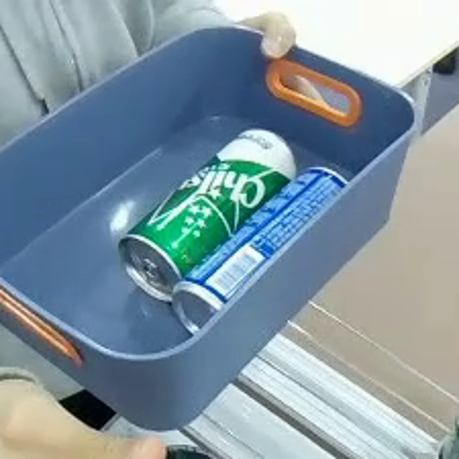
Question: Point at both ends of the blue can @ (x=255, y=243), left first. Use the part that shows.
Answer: (x=177, y=318) and (x=335, y=170)

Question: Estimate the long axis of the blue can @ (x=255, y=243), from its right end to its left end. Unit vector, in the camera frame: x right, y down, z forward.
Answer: [-0.63, 0.58, -0.52]

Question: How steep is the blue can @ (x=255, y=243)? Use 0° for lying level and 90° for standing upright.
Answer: 0 deg

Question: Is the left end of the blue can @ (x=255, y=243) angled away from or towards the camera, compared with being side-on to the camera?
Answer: towards

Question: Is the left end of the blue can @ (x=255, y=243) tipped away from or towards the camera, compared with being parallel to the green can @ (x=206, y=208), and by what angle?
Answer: 0 deg

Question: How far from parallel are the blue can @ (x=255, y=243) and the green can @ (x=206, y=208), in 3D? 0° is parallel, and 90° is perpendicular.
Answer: 2 deg

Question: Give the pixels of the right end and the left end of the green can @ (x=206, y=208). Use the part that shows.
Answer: (x=282, y=139) and (x=133, y=280)

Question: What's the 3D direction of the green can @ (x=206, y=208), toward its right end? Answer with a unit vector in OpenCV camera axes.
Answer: [0.60, -0.60, 0.53]

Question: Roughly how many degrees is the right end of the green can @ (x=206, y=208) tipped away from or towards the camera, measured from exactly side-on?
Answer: away by 32 deg

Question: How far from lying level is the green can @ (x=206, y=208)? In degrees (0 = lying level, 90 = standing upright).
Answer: 0 deg

